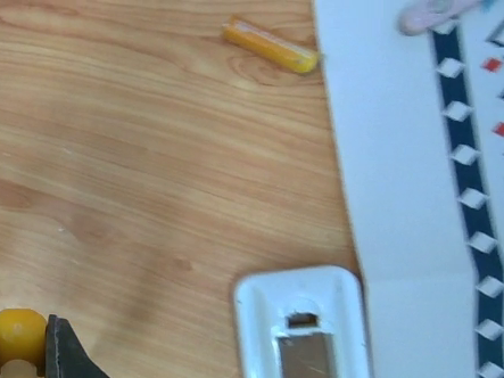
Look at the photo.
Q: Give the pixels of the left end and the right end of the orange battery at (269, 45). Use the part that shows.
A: (224, 24) and (315, 67)
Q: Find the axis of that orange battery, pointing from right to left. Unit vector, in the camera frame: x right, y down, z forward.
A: (-0.85, -0.53, -0.02)
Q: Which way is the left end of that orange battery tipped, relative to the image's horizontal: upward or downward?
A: upward
